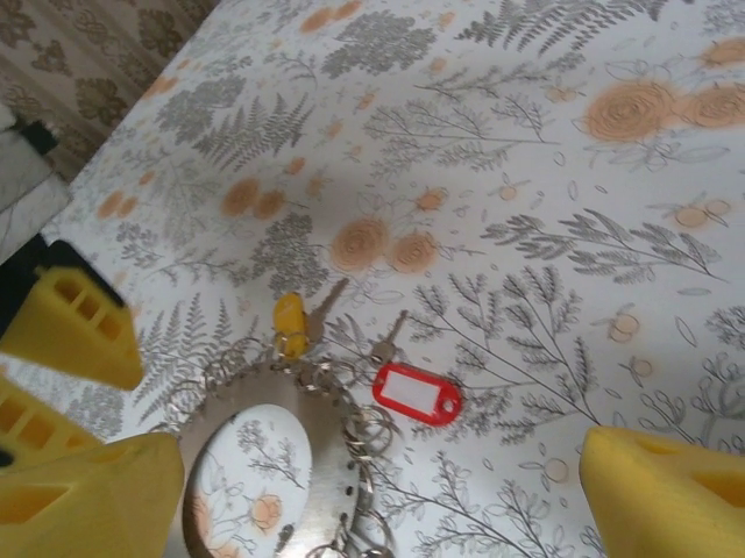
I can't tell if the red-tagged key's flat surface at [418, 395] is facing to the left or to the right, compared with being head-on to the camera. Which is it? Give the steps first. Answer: Normal (right, down, forward): (-0.44, -0.47, -0.77)
Result: to the left
